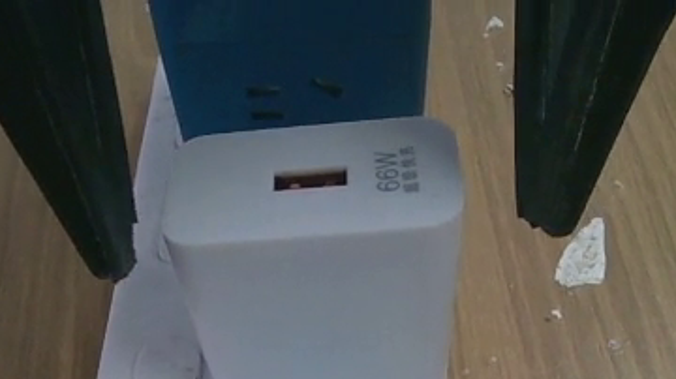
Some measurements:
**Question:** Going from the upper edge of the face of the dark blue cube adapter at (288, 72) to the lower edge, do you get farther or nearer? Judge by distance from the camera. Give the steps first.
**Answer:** Normal (right, down, forward): (0.04, 0.63, -0.77)
Result: Farther.

